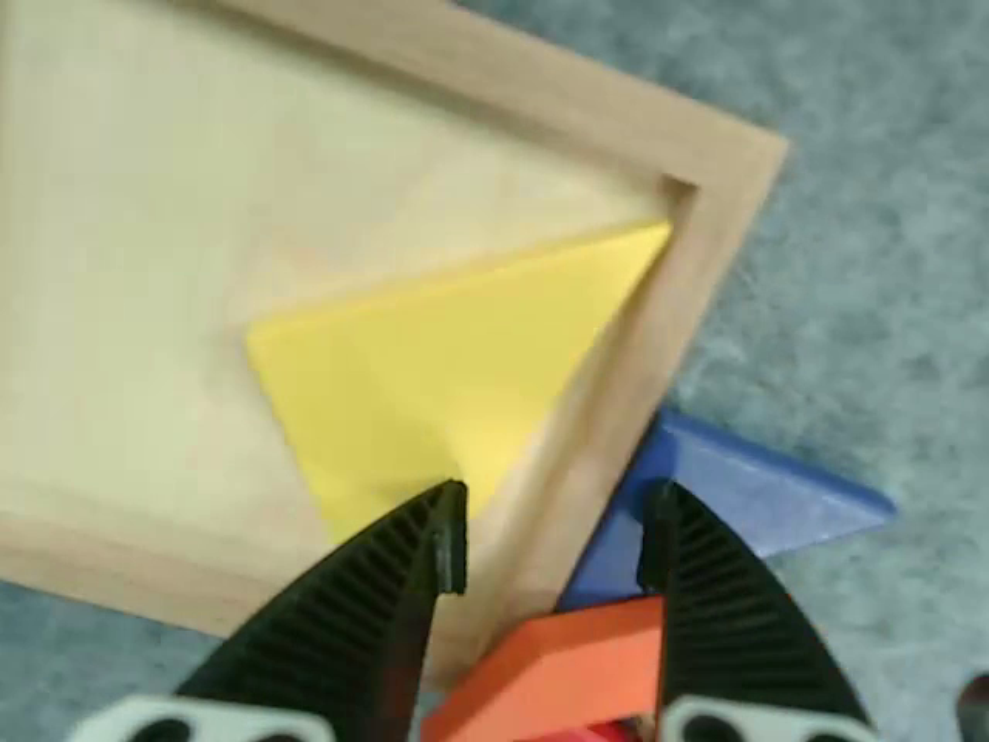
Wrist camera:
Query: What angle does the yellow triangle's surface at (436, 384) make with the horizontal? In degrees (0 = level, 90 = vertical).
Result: 1 deg
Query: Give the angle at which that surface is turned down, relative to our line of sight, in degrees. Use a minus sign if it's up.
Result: 26
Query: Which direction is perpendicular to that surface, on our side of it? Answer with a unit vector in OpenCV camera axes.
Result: x=-0.04, y=0.43, z=-0.90
